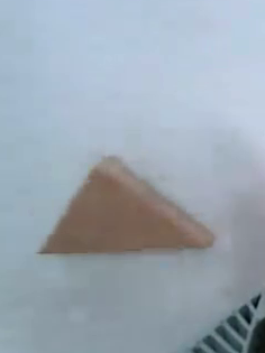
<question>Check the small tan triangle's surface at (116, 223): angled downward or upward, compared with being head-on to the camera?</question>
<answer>Down.</answer>
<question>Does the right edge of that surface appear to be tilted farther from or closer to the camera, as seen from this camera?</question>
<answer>Closer.</answer>
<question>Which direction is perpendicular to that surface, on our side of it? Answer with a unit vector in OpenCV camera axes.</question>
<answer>[-0.39, 0.39, -0.83]</answer>
